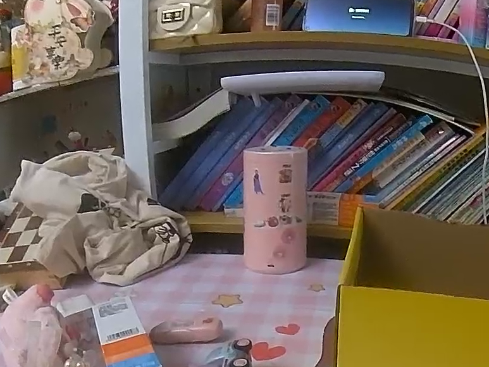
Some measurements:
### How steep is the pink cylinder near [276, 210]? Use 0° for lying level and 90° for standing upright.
88°

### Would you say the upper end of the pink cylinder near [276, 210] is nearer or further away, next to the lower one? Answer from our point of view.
nearer

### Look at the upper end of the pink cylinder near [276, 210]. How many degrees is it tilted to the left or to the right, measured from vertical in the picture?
right by 2°

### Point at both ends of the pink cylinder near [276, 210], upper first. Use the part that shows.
[279, 146] and [274, 273]

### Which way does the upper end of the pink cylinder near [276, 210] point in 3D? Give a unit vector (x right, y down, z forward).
(0.00, -0.98, -0.18)

